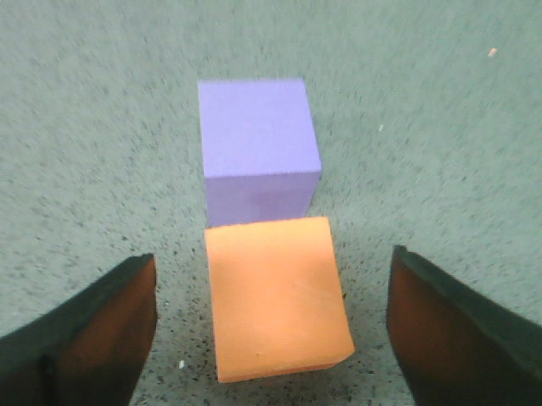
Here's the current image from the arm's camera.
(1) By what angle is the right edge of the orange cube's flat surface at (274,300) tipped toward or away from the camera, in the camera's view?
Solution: 5 deg away from the camera
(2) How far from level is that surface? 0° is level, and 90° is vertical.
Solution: 1 deg
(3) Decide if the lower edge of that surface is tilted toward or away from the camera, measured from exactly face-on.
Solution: toward the camera
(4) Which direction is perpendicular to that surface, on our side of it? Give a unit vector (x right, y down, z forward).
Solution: (0.08, -0.44, -0.89)
